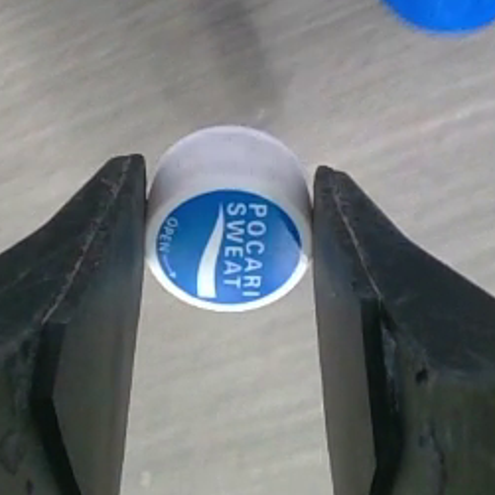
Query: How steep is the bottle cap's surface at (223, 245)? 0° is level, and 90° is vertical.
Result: 11 deg.
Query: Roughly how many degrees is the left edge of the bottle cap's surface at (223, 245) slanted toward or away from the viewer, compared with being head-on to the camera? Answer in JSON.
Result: {"direction": "none", "degrees": 0}
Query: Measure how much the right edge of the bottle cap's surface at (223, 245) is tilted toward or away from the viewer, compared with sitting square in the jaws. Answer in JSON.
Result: {"direction": "away", "degrees": 2}
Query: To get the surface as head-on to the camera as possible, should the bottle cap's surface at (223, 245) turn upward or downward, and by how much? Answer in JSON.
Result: {"turn": "up", "degrees": 25}
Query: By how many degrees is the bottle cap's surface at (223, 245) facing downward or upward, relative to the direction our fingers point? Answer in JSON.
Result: {"direction": "up", "degrees": 36}
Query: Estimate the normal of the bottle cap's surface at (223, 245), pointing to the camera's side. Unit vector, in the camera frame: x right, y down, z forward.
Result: [0.03, 0.43, -0.90]
